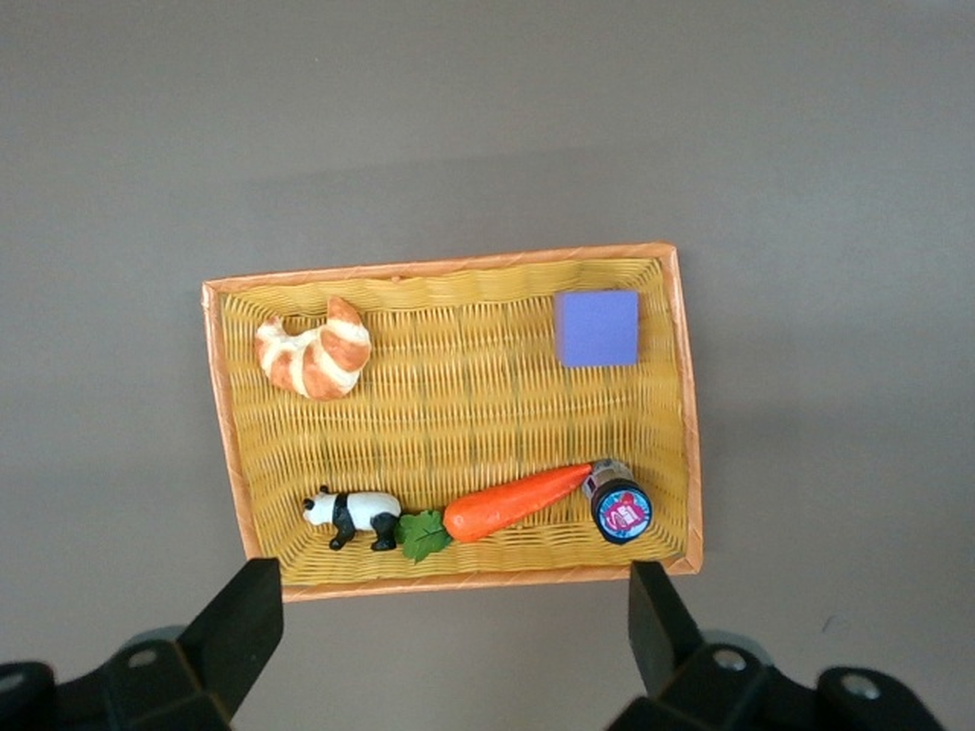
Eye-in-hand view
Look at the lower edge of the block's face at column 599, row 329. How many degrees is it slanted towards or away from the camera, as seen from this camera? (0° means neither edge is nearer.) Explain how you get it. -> Normal (right, down, forward): (-0.02, 0.11, -0.99)
Result: Away by 3 degrees.
